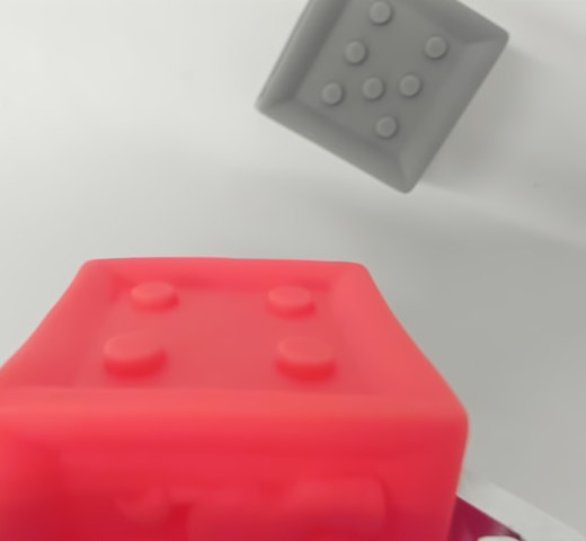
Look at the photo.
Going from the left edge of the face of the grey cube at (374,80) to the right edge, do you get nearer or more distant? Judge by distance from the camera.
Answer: more distant
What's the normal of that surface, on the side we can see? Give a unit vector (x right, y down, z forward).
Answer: x=0.08, y=0.28, z=-0.96
